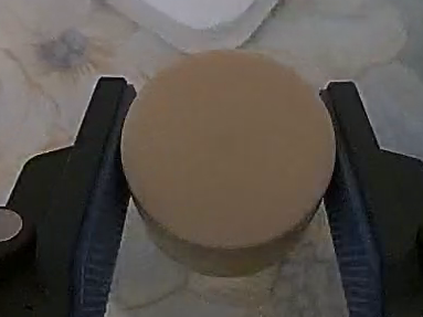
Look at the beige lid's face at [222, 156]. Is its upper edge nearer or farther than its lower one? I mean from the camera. Farther
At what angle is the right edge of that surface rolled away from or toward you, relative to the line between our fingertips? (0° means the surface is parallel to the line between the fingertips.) 0 deg
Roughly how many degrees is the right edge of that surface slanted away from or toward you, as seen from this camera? Away by 1 deg
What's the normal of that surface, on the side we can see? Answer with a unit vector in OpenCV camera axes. x=0.00, y=-0.34, z=-0.94
